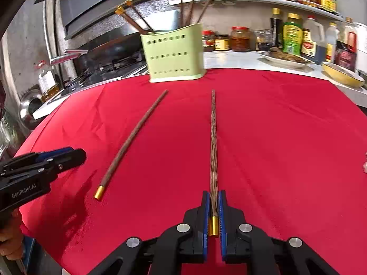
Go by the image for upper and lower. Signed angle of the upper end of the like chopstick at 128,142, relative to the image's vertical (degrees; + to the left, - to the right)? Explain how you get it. Ends: upper 167,89; lower 96,199
Result: -33
